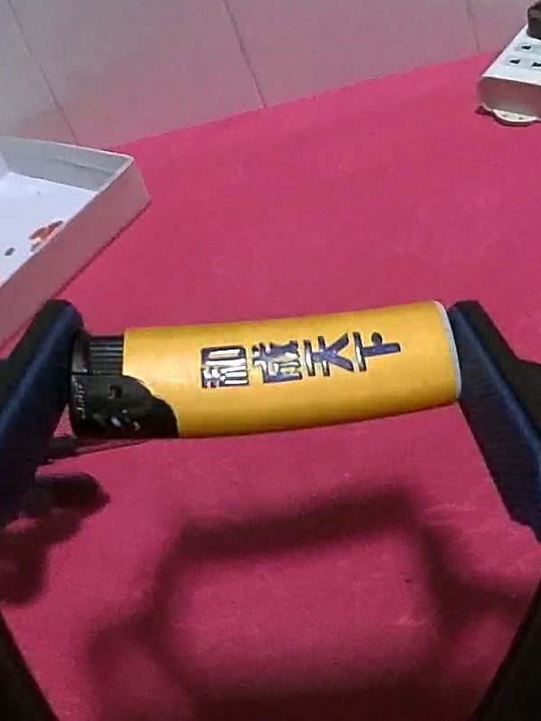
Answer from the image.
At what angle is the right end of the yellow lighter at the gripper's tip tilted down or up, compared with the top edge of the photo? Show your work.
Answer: Ends: right (457, 354); left (69, 384)
Result: 4° up
